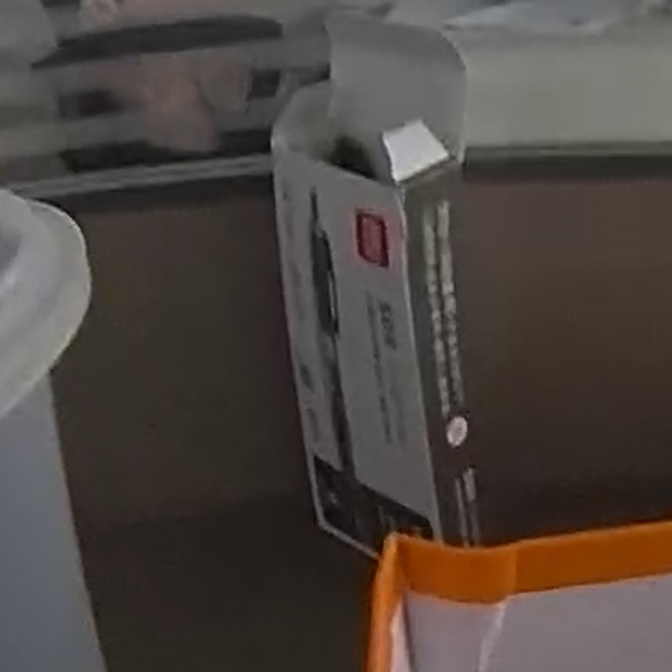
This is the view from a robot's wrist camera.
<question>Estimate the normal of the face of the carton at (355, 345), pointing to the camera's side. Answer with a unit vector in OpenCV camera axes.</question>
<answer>(-0.79, 0.36, -0.50)</answer>
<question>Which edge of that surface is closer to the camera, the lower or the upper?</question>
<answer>upper</answer>
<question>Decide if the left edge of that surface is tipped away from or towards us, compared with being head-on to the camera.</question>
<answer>away</answer>
